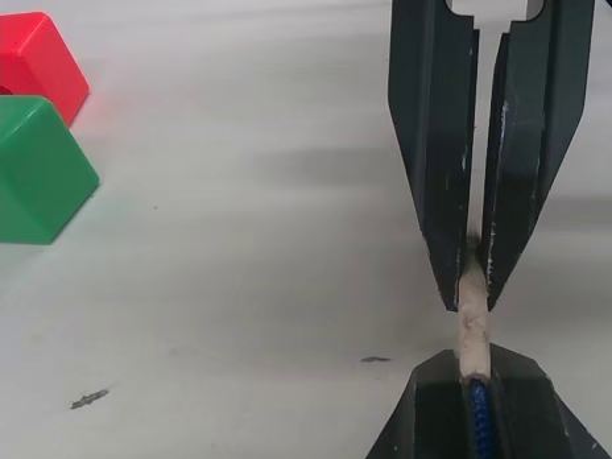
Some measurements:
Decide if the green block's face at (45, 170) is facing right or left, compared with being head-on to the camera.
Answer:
Right
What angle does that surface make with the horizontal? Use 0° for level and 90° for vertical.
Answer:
86 degrees
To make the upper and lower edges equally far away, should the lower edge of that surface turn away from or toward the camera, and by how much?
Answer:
Turn it toward the camera by 4 degrees
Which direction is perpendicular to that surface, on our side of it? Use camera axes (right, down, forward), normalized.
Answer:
(0.94, 0.11, -0.33)
